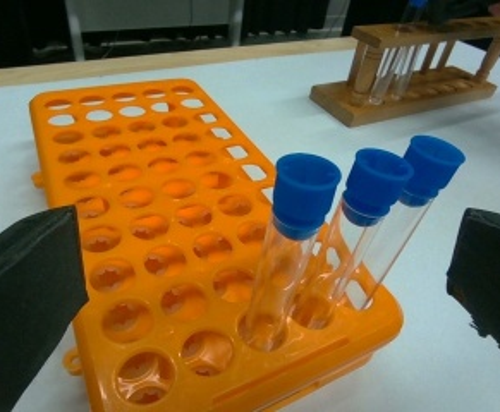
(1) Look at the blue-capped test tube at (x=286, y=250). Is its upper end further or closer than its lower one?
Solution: Closer.
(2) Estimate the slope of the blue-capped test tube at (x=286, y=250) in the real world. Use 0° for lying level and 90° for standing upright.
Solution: 89 degrees.
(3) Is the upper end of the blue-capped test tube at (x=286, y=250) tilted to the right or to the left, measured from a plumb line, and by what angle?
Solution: Right by 1 degree.
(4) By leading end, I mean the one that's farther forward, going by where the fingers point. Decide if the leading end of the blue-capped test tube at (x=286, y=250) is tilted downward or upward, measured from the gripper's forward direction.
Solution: Down.
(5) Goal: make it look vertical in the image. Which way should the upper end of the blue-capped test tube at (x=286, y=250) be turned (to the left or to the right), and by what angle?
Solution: Turn it left by 18 degrees.
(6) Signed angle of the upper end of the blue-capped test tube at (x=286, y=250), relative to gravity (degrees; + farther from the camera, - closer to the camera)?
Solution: -1
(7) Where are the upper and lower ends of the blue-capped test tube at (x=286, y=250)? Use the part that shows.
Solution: (x=317, y=156) and (x=254, y=348)
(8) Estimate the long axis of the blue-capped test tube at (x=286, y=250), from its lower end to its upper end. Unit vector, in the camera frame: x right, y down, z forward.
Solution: (0.14, -0.73, -0.67)
